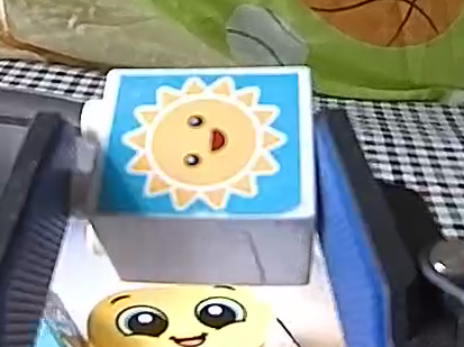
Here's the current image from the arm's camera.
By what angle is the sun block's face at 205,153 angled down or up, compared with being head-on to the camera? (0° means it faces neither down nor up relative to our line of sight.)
28° up
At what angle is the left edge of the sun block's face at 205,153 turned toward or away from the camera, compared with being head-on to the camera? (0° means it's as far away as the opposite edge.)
5° away from the camera
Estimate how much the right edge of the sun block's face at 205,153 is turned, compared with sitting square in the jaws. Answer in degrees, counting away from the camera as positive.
-6
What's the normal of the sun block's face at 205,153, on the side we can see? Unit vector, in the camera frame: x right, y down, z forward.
[-0.04, -0.44, -0.90]
